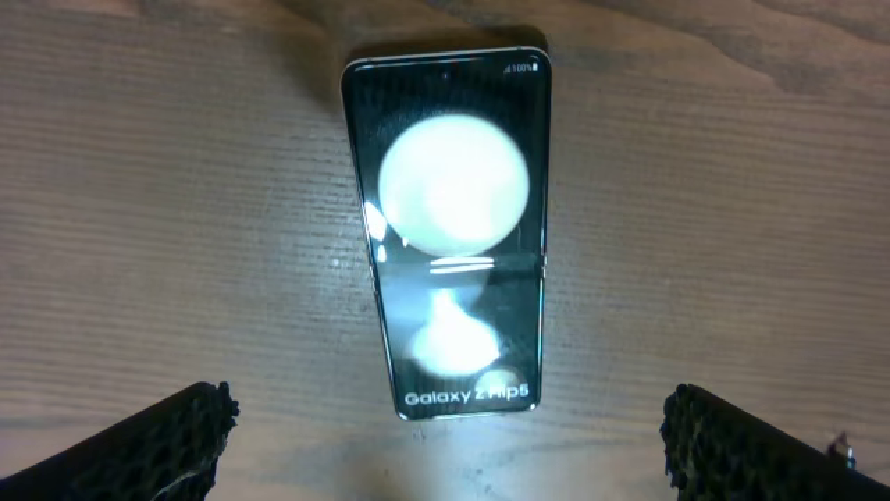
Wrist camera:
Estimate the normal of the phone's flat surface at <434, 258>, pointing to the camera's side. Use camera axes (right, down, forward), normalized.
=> x=0.03, y=0.45, z=-0.89
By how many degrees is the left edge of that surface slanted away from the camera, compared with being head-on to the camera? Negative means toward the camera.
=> -1
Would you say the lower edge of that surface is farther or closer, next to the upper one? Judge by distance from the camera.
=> farther
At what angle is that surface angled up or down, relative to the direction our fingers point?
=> 0 degrees
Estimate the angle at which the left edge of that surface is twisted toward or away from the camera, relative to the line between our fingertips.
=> toward by 2 degrees
